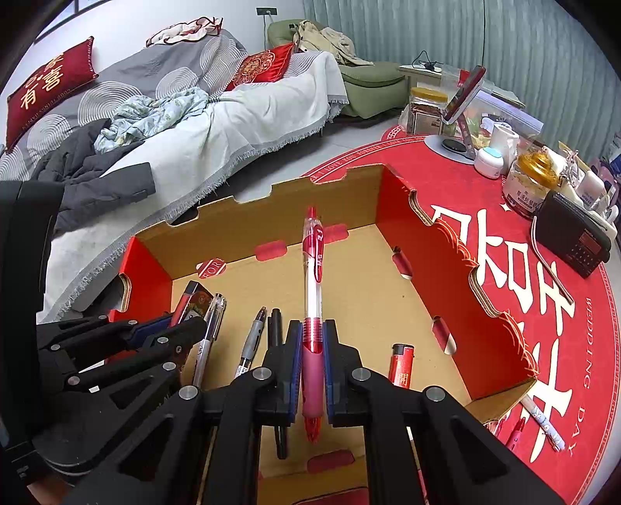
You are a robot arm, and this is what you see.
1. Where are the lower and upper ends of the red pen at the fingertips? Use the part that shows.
(313, 442) and (311, 206)
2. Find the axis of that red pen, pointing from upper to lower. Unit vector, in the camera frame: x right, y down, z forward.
[0.00, 0.88, -0.48]
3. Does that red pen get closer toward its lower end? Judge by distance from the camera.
Yes.
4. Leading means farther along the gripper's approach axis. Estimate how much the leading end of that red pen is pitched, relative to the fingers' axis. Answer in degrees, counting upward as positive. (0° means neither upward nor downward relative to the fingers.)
49
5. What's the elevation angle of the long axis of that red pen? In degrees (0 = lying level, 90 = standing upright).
12 degrees.
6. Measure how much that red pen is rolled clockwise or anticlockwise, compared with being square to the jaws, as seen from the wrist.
1 degree anticlockwise.
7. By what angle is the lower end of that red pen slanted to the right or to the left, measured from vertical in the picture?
0 degrees.
